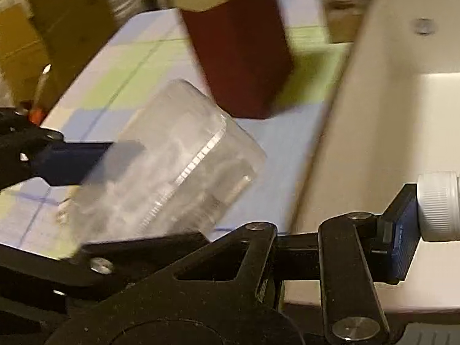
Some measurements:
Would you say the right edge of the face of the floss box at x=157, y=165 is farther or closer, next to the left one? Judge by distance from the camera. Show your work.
Normal (right, down, forward): [-0.52, -0.47, -0.71]
Result: closer
